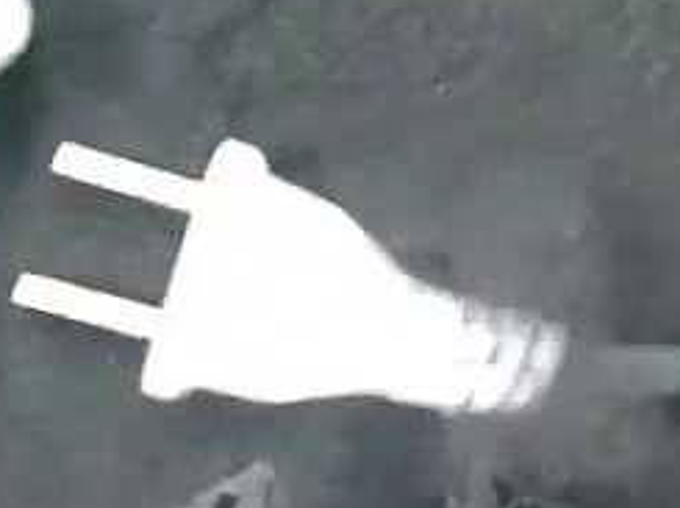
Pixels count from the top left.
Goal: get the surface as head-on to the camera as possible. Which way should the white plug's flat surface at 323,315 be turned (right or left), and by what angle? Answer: turn it 5° left
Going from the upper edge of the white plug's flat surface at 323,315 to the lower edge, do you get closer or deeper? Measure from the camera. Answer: deeper
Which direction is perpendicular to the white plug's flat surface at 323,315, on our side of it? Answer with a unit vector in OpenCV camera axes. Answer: [0.09, 0.17, -0.98]
